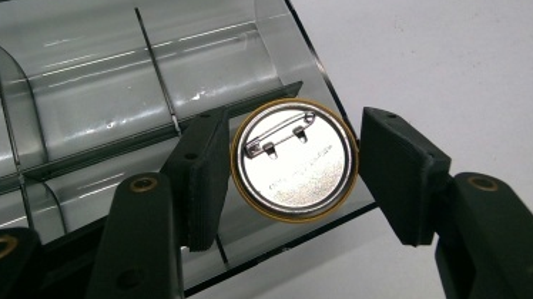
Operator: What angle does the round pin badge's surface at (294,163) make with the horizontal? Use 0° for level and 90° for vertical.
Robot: 8 deg
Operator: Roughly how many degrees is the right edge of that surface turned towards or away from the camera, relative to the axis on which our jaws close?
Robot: away from the camera by 4 deg
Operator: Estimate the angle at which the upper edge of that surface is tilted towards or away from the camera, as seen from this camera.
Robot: away from the camera by 7 deg
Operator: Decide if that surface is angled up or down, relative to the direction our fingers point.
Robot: up
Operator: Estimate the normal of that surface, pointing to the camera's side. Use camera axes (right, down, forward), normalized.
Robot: x=0.04, y=-0.17, z=-0.98
